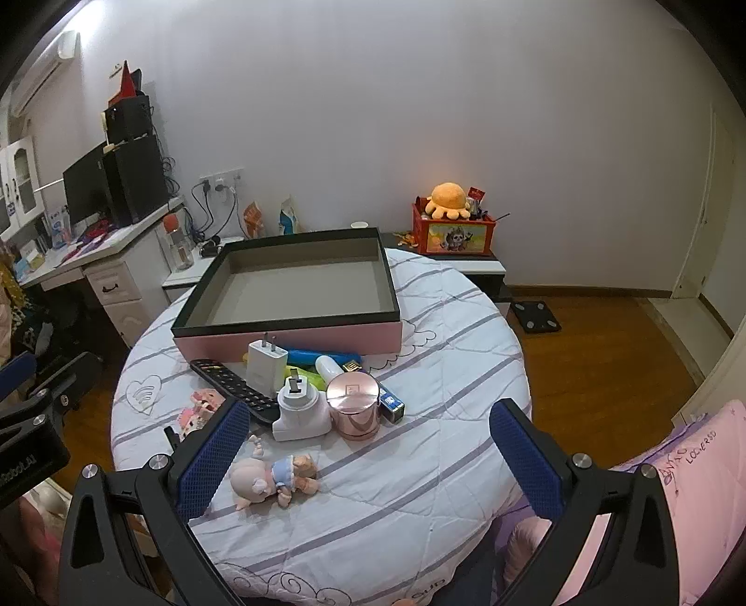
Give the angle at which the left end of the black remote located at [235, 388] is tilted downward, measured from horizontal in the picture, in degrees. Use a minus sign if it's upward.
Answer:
-36
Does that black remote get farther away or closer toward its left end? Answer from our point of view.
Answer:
Farther away
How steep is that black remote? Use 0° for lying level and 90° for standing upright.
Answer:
0 degrees
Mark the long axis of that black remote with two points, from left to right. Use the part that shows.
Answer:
[194, 356] and [279, 417]
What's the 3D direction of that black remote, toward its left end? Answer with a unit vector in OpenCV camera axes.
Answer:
x=-0.88, y=-0.28, z=0.39
